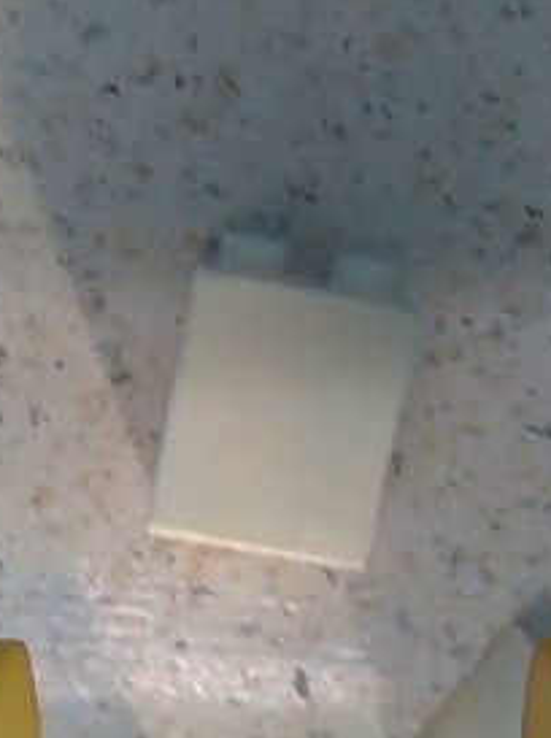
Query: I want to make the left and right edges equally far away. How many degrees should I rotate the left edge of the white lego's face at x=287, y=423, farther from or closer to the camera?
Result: turn it 4° farther from the camera
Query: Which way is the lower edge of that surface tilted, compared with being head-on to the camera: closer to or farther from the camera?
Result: farther
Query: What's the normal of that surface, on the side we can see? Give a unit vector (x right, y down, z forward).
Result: [0.05, 0.23, -0.97]
